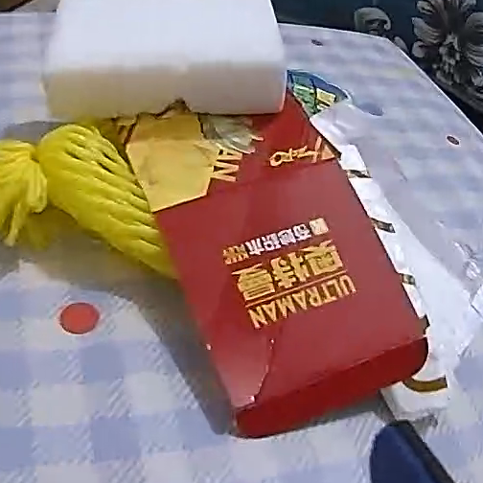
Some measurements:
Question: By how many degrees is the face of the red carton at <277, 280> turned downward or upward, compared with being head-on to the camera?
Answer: upward by 24°

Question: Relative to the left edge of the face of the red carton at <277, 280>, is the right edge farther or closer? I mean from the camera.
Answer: farther

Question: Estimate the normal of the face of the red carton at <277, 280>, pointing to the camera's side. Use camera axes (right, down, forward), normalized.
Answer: [0.12, -0.47, -0.88]

